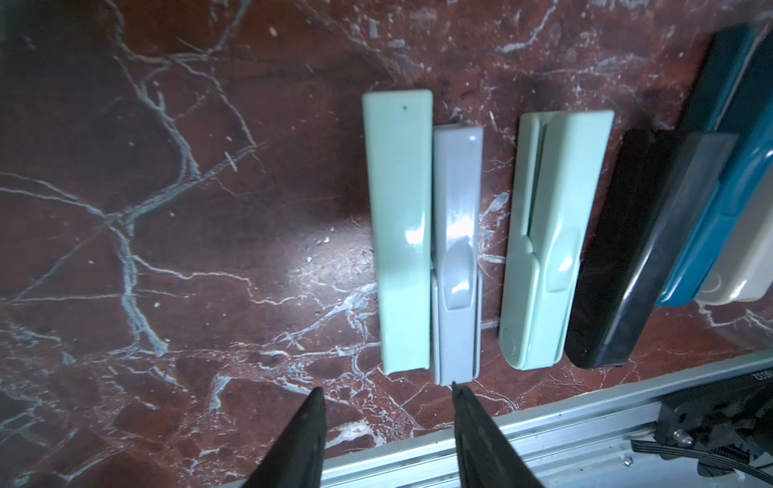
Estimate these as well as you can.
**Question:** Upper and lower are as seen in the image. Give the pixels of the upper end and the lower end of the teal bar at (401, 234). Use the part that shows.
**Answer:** (396, 91) and (406, 373)

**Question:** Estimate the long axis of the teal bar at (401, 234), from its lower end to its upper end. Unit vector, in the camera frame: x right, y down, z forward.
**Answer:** x=-0.06, y=-0.91, z=-0.41

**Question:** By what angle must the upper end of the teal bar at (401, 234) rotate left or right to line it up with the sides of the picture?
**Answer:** turn it right by 2 deg

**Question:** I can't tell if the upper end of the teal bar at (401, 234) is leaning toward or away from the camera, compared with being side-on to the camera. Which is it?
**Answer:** toward

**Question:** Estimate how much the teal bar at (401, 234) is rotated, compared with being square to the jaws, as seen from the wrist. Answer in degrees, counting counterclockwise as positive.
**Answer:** 3

